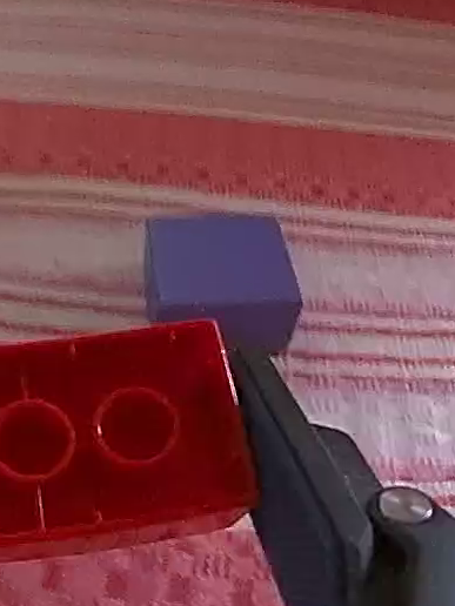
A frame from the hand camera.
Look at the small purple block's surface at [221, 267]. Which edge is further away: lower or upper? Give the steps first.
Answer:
Normal (right, down, forward): [0.14, -0.68, -0.72]
Result: Upper.
